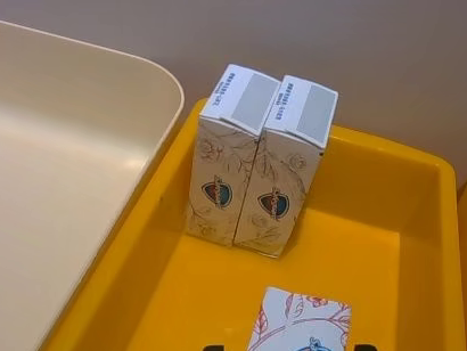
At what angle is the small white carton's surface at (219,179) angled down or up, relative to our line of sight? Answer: down by 39 degrees
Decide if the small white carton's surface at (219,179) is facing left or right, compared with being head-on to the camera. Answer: left
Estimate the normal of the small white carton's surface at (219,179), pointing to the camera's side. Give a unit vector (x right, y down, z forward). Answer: [-0.28, 0.60, -0.75]
